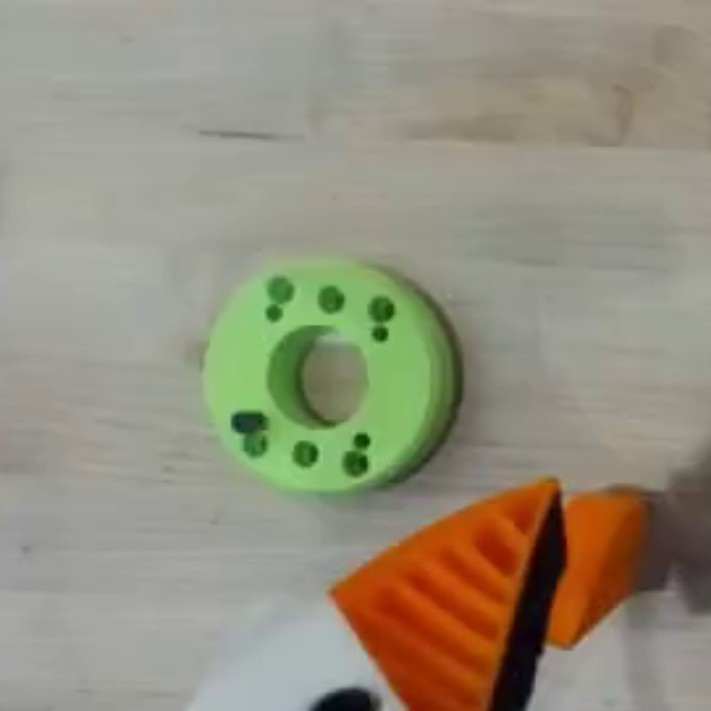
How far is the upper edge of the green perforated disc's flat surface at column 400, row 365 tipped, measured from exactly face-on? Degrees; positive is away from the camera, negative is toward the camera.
3
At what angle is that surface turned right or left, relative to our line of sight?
Left by 24°.
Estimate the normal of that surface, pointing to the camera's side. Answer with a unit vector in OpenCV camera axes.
(-0.44, -0.06, -0.90)
